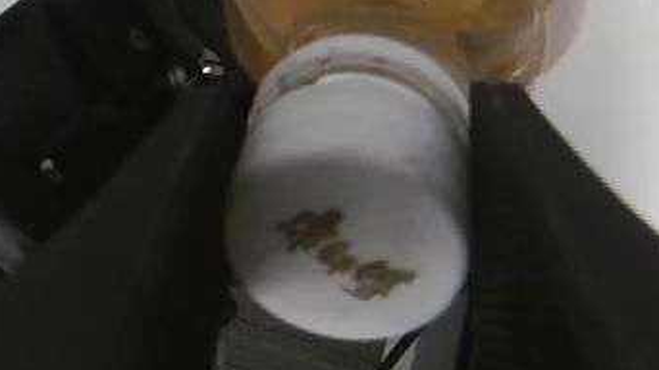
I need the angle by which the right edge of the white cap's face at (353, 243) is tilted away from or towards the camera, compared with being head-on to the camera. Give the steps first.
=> Normal (right, down, forward): x=-0.13, y=0.61, z=-0.78
Result: towards by 8 deg
